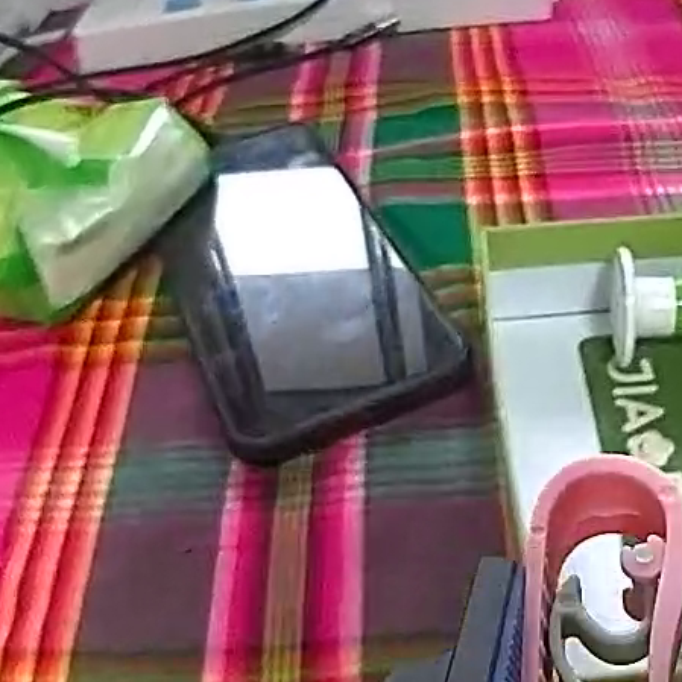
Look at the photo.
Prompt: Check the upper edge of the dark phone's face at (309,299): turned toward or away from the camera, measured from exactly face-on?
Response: Away.

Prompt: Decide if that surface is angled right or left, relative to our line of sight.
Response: Left.

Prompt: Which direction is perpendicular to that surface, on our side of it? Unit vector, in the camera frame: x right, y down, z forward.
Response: [-0.15, -0.72, -0.68]

